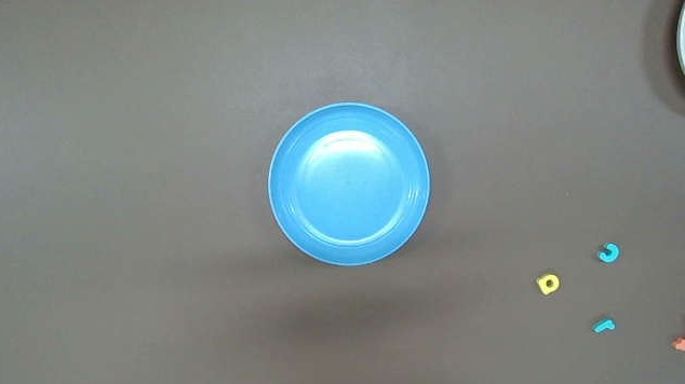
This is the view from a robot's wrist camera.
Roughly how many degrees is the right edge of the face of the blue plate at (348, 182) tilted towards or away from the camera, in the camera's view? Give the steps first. Normal (right, down, forward): [-0.01, 0.07, -1.00]
Result: 0 degrees
